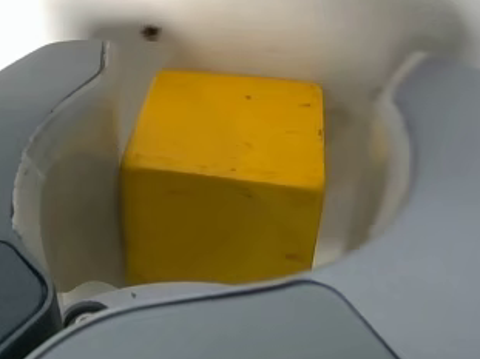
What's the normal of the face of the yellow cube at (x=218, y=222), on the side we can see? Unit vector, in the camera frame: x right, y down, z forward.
[-0.05, 0.54, -0.84]
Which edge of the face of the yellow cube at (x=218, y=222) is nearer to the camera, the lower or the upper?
The upper edge.
